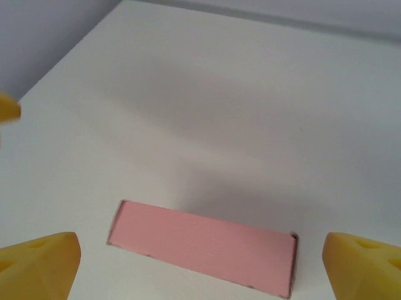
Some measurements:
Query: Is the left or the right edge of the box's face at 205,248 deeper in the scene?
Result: The left edge
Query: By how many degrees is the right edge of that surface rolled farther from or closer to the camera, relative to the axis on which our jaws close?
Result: 18° closer to the camera
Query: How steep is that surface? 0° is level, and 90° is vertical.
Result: 1°
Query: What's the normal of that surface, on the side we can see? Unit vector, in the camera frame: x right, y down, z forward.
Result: (-0.32, -0.47, -0.83)
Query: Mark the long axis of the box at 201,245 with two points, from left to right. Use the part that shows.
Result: 114,218 and 294,273
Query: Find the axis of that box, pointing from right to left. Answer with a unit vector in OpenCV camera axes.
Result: (-0.90, -0.12, 0.41)
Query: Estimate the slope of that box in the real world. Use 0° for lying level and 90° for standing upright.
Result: 1°
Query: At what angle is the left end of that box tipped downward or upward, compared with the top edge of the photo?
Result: 17° upward
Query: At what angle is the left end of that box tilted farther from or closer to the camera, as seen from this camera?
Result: 22° farther from the camera
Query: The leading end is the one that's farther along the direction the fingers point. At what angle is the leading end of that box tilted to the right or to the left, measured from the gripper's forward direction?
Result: 65° to the left
